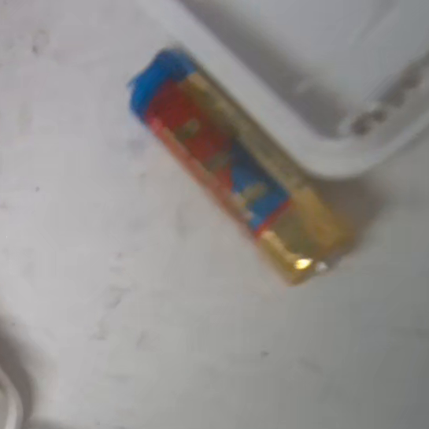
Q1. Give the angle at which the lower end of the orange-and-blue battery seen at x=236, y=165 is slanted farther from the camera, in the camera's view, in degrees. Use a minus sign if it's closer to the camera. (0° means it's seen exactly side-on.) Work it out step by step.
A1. Ends: lower x=330, y=265; upper x=144, y=67
Axis, upper to lower (right, down, forward): x=0.63, y=0.70, z=-0.33
Result: -22

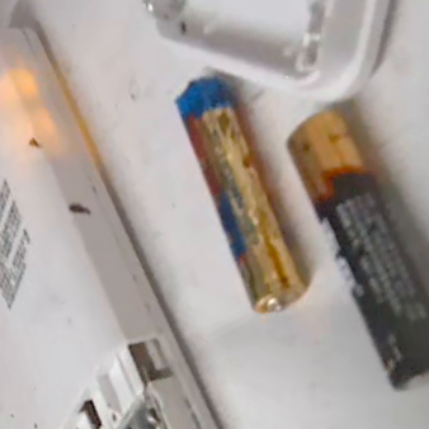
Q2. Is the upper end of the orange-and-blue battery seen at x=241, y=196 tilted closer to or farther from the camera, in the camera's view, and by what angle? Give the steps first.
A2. Ends: upper x=197, y=79; lower x=282, y=307
Axis, lower to upper (right, down, forward): x=-0.35, y=-0.86, z=0.37
Result: farther from the camera by 22 degrees

